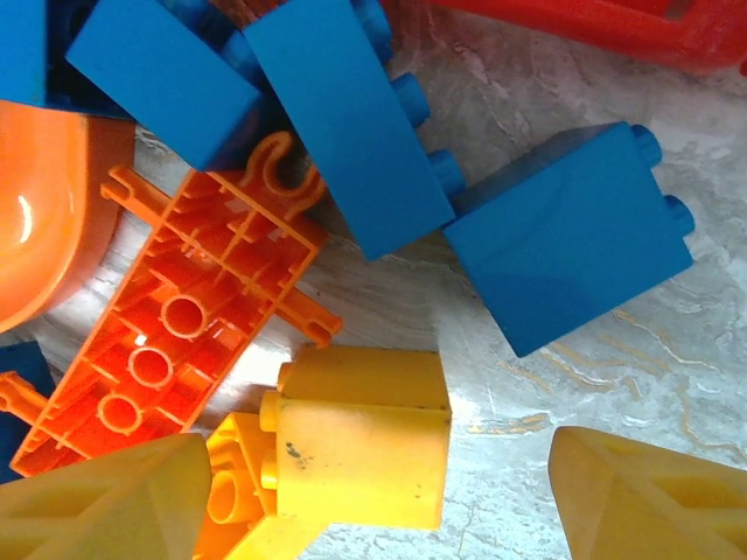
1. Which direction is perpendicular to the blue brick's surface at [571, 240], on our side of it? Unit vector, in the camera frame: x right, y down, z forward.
(-0.04, 0.25, -0.97)
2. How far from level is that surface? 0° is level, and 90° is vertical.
1 deg
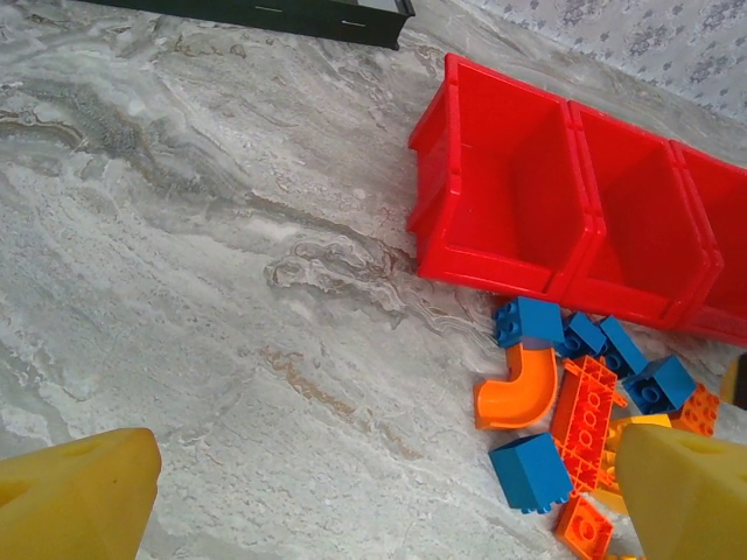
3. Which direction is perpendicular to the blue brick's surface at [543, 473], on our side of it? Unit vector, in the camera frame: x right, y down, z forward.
(0.28, -0.42, -0.86)
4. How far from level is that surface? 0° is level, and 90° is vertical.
4 deg
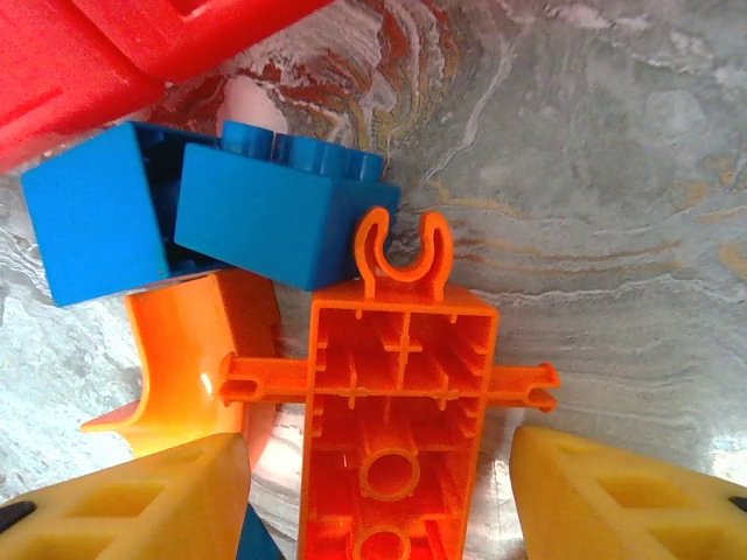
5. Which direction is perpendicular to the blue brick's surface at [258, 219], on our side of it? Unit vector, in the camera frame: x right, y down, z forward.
(-0.40, 0.15, -0.90)
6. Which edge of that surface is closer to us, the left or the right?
right
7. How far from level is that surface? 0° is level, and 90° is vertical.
1 deg
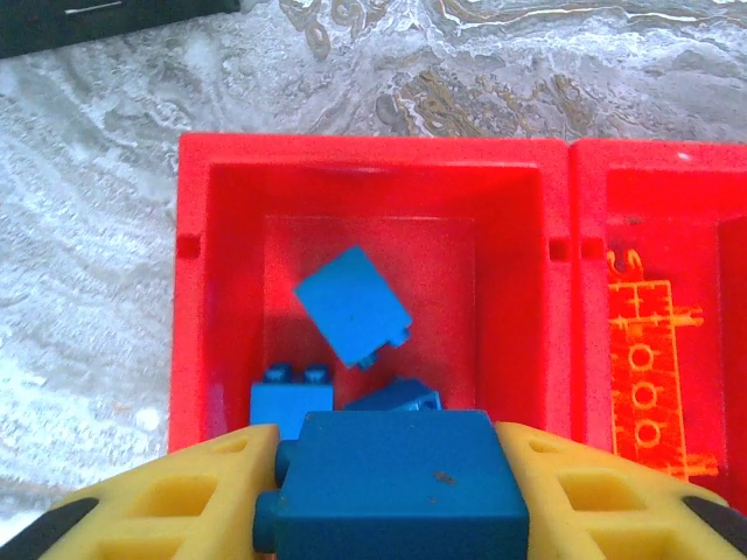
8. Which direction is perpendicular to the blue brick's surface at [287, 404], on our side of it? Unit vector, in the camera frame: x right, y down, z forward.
(0.02, -0.10, -0.99)
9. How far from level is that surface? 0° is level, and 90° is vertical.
2 deg
